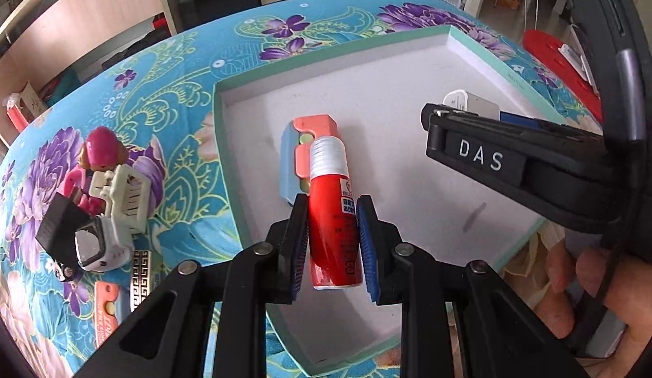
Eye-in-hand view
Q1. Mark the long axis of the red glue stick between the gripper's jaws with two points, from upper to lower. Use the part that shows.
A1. (324, 136) and (338, 288)

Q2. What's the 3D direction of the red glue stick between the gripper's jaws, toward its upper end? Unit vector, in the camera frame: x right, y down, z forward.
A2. (-0.07, -0.89, 0.45)

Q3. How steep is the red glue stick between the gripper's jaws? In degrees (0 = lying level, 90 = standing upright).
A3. 0°.

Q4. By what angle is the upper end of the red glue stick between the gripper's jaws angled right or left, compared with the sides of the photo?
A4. Left by 5°.

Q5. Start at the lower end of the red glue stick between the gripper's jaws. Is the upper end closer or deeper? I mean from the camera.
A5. Deeper.

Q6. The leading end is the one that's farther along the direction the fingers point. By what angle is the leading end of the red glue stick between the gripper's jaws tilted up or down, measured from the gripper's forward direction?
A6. Up by 36°.

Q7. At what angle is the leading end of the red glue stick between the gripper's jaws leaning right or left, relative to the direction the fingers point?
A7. Left by 6°.

